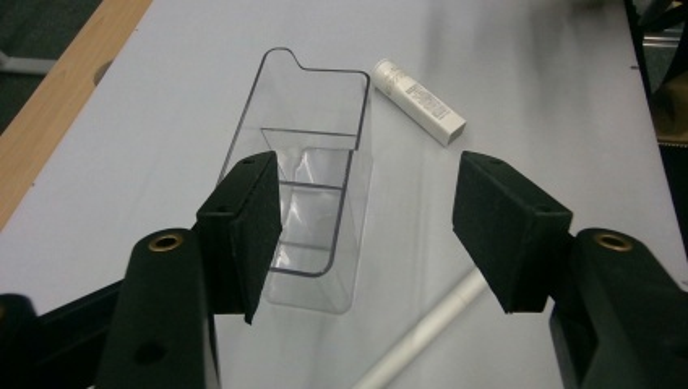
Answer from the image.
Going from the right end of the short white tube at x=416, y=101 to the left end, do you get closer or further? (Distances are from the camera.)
further
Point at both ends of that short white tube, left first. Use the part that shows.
x=375, y=66 and x=457, y=136
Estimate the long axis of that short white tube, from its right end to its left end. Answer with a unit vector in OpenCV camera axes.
x=-0.63, y=-0.69, z=0.34
